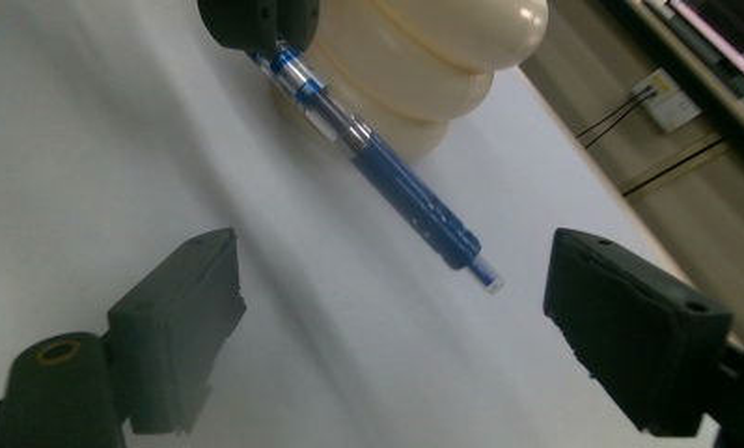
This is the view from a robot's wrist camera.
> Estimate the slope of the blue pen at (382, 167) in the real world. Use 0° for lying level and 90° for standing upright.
2 deg.
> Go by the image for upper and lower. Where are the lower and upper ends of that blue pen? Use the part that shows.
(499, 287) and (259, 43)
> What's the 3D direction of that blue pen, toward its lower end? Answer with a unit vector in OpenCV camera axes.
(0.69, 0.72, -0.03)
